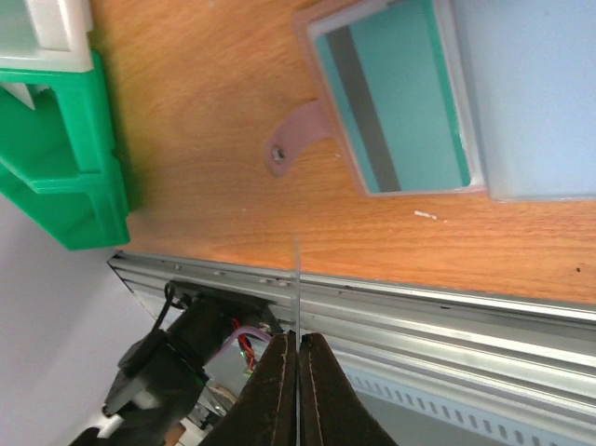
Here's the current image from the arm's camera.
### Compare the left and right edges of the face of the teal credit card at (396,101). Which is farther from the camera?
left

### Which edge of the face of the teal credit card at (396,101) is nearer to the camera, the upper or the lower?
upper

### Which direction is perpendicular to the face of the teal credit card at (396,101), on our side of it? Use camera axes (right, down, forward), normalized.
x=-0.54, y=0.59, z=-0.60

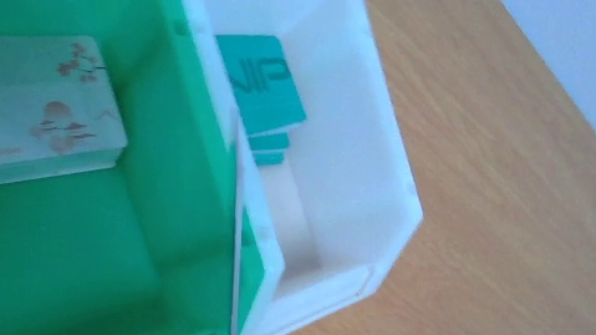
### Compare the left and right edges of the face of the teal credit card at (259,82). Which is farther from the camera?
right

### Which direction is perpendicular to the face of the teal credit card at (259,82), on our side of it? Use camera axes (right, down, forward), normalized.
x=0.64, y=-0.28, z=-0.71

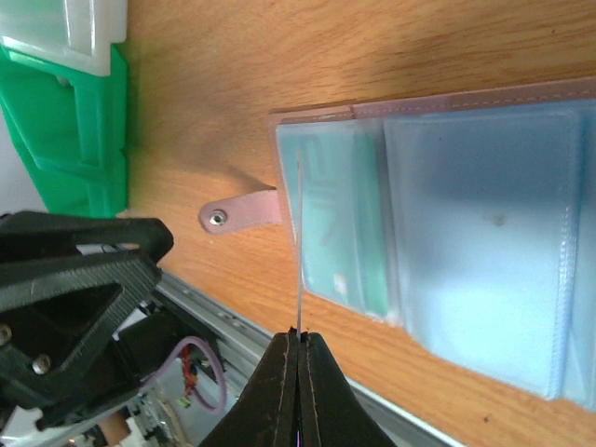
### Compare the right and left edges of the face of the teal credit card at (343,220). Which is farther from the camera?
left

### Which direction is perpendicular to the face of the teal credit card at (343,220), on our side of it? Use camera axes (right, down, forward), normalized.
x=-0.72, y=0.35, z=-0.60

